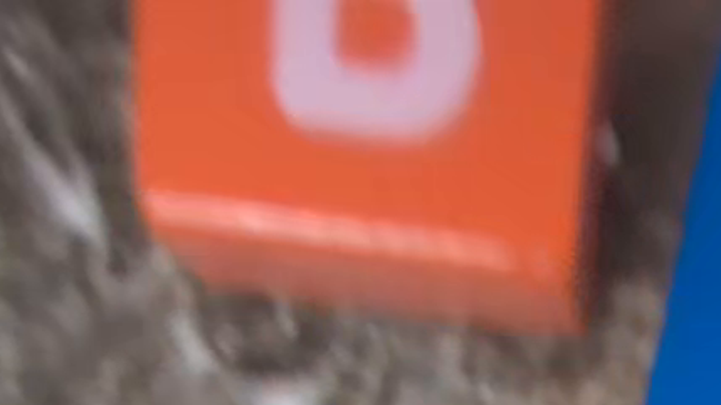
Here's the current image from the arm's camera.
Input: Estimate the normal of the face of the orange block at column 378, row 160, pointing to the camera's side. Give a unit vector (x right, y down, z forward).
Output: (-0.25, -0.31, -0.92)
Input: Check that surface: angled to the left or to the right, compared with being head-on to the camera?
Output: To the left.
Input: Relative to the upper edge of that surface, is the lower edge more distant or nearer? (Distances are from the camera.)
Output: Nearer.
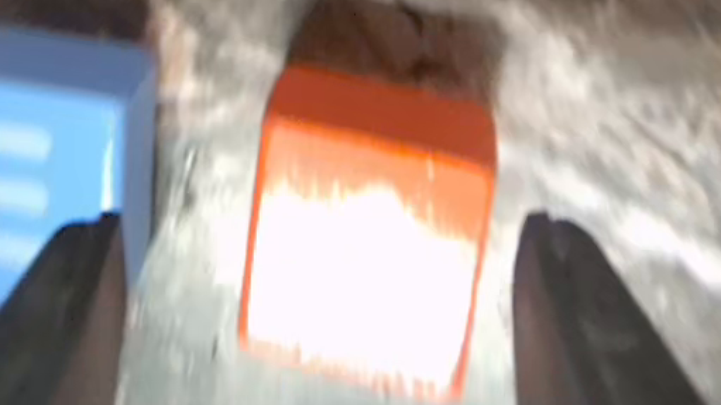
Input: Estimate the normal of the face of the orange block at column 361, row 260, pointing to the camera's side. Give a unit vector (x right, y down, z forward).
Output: (-0.13, 0.51, -0.85)
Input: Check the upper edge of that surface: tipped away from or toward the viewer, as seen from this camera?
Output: Toward the viewer.
